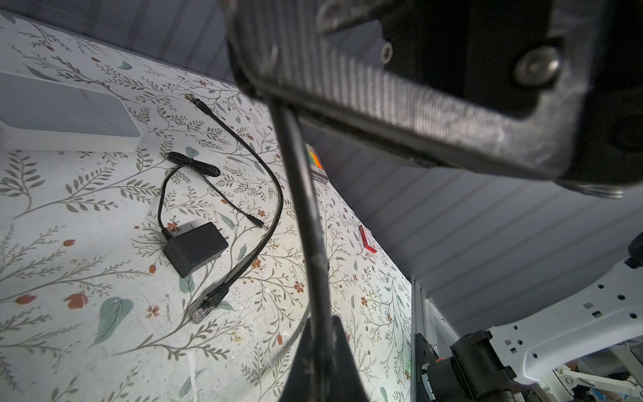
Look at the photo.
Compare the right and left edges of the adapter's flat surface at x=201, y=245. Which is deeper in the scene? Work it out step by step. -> Normal (right, down, forward): [0.68, -0.59, -0.43]
Result: the right edge
